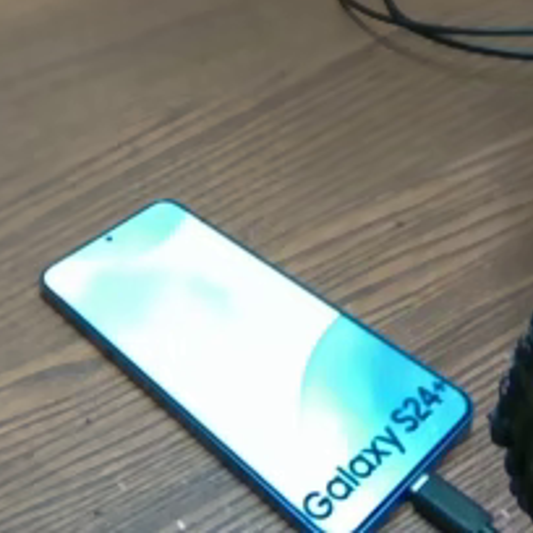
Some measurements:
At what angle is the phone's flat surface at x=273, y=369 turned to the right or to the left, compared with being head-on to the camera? 2 degrees to the right.
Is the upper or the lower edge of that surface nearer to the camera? The lower edge.
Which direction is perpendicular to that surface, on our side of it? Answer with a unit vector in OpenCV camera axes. (0.01, -0.72, -0.69)
